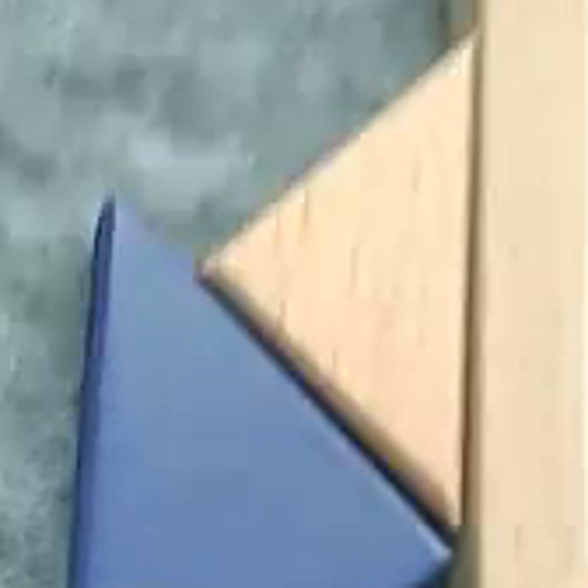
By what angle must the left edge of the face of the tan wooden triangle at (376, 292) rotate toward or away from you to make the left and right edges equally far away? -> turn it away from me by 18°
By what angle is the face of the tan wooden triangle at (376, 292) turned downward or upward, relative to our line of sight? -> up by 21°
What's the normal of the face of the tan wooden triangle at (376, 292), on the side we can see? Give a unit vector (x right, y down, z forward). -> [0.25, -0.34, -0.91]
